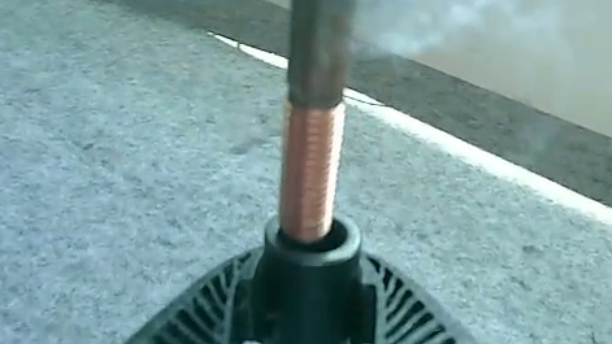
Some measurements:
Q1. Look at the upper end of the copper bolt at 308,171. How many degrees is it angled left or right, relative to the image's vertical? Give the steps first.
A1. Ends: upper 315,101; lower 302,242
Result: 5 degrees right

